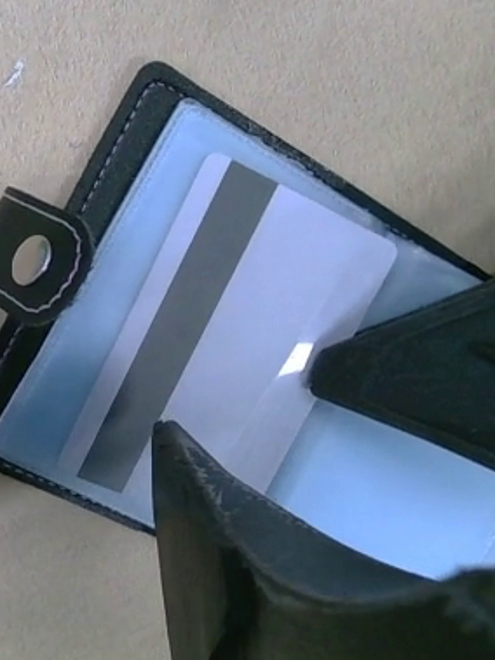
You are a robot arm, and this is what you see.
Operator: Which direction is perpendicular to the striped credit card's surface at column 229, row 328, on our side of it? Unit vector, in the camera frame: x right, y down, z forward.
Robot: x=0.35, y=0.23, z=-0.91
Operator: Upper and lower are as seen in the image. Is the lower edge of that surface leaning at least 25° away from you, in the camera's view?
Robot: No.
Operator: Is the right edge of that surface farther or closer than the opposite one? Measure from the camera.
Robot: Farther.
